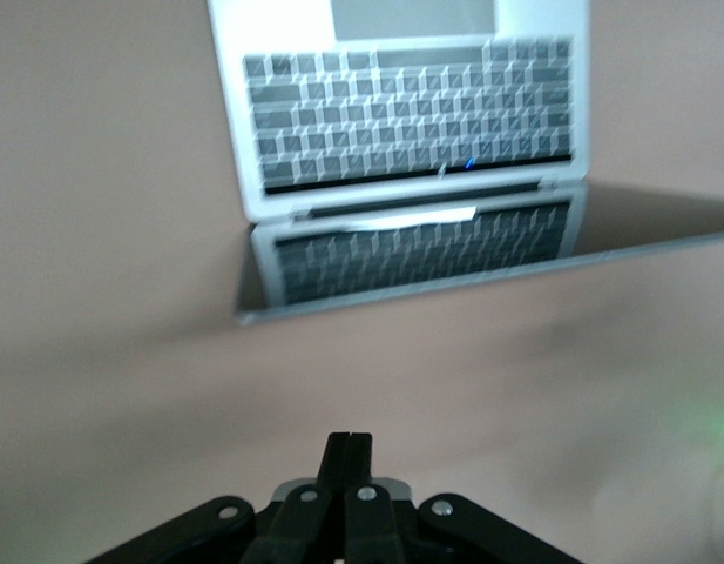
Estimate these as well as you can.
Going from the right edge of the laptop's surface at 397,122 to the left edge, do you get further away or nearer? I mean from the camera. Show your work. Normal (right, down, forward): [0.20, 0.21, -0.96]
Result: Nearer
